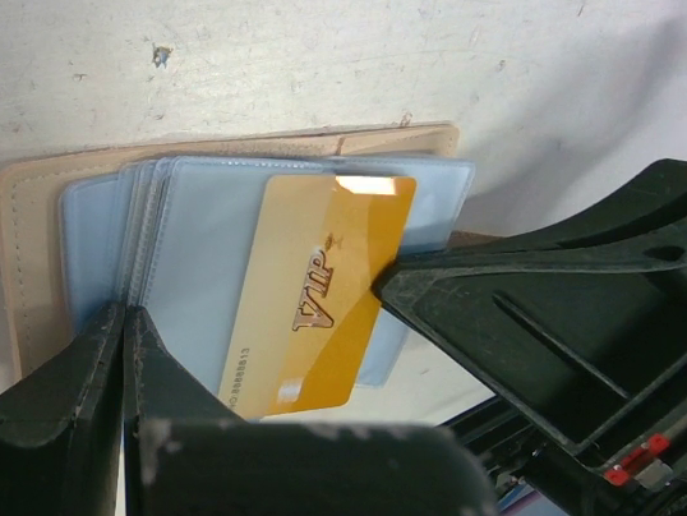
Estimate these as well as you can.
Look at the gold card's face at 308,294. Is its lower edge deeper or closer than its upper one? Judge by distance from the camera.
Deeper
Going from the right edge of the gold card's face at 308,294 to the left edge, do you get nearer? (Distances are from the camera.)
Yep
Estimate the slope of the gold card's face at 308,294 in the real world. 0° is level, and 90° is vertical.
9°
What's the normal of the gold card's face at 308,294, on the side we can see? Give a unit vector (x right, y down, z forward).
(0.59, 0.44, -0.68)
